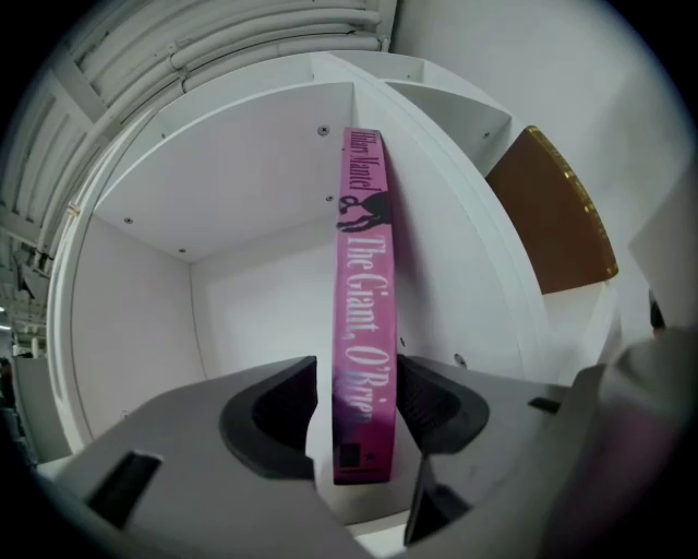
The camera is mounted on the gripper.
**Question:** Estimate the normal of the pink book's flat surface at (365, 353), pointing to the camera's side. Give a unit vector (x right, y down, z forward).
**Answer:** (-0.03, -0.30, -0.95)

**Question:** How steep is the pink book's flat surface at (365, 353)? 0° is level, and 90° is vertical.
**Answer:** 87 degrees

